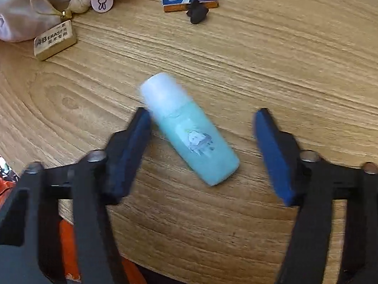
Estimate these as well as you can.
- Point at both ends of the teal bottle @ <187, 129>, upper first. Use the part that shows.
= <148, 77> and <228, 178>
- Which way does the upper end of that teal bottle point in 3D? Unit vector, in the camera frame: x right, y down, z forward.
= (-0.60, -0.78, 0.20)
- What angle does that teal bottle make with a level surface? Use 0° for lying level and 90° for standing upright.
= 2°
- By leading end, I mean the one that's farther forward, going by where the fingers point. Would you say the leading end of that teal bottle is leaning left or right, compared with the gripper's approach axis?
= left
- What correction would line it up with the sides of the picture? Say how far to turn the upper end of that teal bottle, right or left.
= turn it 38° right
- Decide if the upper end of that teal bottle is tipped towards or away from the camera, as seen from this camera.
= away
